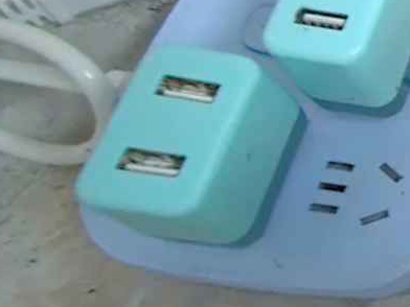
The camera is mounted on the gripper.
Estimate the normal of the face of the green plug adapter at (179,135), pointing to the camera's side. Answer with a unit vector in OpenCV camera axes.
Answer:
x=-0.33, y=-0.27, z=-0.90
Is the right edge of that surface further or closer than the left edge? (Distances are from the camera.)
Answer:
Closer.
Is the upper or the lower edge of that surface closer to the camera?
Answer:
Lower.
